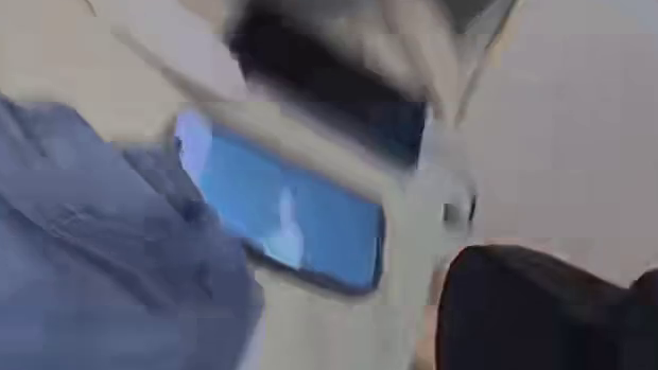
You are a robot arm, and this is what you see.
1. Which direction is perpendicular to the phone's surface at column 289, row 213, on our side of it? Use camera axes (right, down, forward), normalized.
(0.56, -0.35, -0.75)
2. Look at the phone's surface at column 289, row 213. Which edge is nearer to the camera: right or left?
Left.
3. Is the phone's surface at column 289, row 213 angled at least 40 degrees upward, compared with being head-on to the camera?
No.
